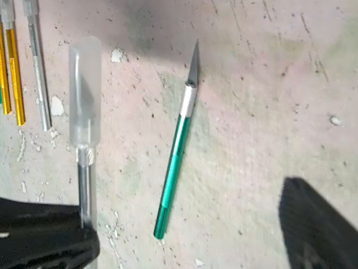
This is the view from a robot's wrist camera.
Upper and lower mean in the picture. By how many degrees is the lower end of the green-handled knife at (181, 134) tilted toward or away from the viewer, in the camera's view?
36 degrees away

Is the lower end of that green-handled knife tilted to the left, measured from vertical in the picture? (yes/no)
yes

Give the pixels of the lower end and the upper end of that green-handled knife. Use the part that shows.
(158, 239) and (200, 42)

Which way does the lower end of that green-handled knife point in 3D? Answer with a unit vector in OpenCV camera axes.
x=-0.22, y=0.80, z=0.56

